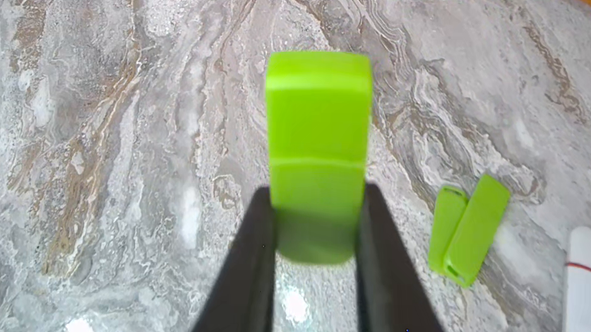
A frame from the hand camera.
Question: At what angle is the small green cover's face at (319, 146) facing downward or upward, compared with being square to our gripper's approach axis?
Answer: 2° down

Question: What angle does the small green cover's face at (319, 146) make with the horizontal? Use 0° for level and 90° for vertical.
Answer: 65°

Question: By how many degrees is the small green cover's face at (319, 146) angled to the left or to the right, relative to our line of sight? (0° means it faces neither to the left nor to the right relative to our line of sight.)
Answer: 5° left

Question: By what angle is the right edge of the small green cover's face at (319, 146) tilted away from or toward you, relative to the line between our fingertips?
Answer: 4° toward

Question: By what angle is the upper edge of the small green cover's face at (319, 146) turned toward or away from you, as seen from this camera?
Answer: 50° toward

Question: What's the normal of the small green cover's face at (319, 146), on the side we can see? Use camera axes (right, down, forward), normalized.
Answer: [-0.10, 0.79, -0.61]

